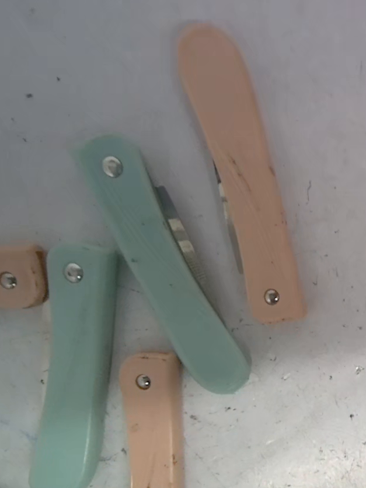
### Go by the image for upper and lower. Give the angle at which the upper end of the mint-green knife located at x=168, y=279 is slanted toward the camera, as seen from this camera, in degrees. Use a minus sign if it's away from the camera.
-7

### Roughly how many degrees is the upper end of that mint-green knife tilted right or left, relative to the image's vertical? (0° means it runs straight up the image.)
Left by 29 degrees

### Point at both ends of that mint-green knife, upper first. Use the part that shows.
x=92, y=139 and x=230, y=393

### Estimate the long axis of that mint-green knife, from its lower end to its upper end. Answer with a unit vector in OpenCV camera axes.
(-0.44, -0.88, 0.17)

